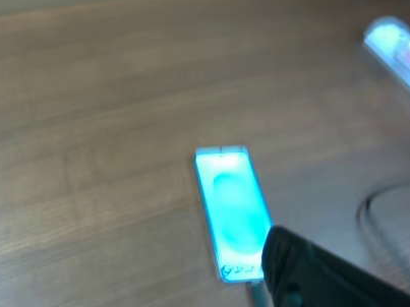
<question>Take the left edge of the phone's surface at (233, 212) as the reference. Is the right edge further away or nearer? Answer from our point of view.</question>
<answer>further away</answer>
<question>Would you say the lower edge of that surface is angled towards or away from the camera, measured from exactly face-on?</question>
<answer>towards the camera</answer>
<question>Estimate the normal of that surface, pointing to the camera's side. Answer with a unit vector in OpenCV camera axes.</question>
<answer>x=0.28, y=-0.43, z=-0.86</answer>
